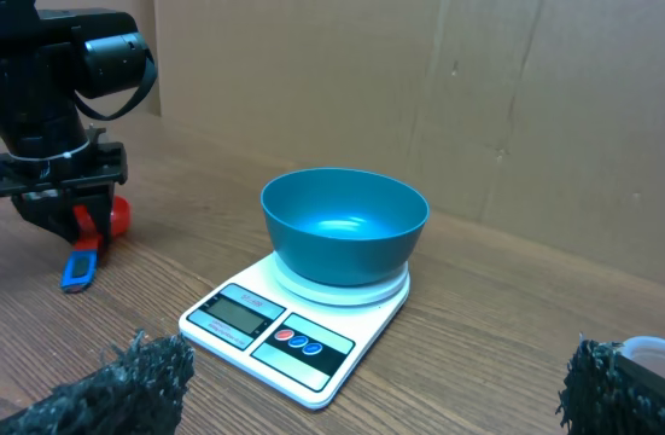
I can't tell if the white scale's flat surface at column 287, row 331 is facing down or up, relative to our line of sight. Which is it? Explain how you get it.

Normal (right, down, forward): [0.02, -0.85, -0.52]
Result: up

